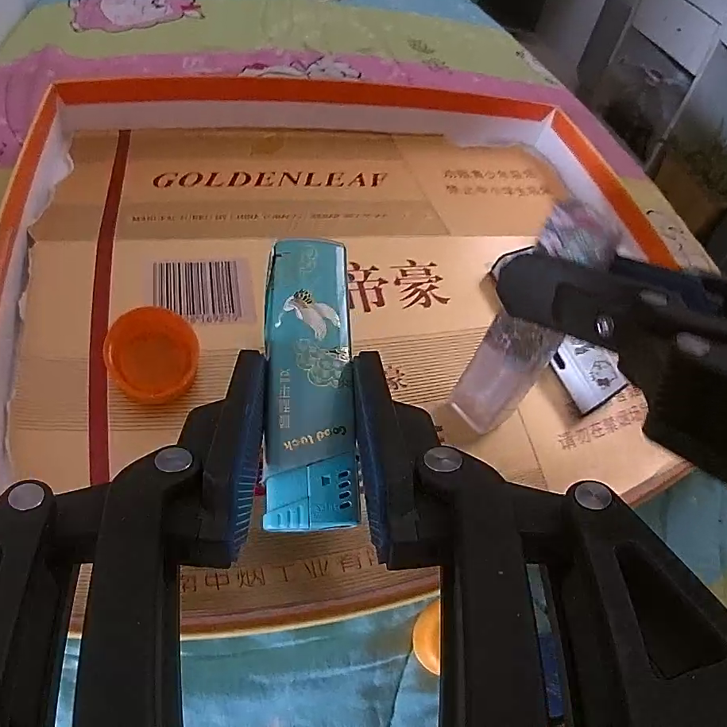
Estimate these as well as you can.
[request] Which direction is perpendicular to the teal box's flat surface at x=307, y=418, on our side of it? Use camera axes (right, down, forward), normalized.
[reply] [0.14, -0.33, -0.93]
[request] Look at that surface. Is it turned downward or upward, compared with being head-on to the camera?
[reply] up
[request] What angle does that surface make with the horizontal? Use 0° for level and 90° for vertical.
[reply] 12°
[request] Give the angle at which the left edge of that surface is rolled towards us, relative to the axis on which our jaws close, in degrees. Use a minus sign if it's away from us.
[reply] 2
